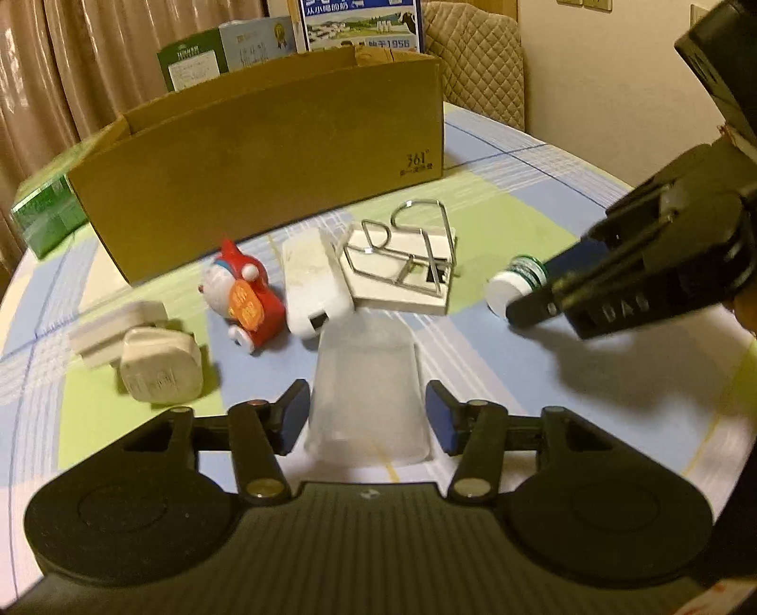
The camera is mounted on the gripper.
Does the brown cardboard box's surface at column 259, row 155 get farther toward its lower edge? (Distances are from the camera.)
Yes.
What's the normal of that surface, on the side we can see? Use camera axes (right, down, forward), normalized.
x=0.41, y=0.68, z=-0.62
